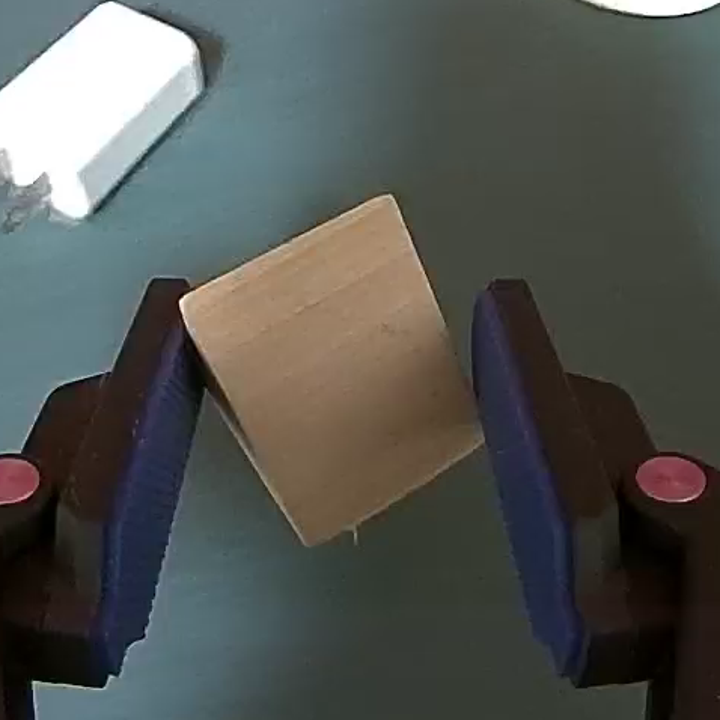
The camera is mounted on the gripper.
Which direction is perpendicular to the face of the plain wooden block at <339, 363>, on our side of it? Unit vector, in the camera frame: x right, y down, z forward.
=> [0.28, 0.18, -0.94]
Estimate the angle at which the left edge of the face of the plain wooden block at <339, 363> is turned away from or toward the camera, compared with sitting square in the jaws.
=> 15° toward.
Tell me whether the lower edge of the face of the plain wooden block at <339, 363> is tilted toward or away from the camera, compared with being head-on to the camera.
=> Away.
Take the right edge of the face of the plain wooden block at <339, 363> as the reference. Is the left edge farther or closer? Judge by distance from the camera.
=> Closer.
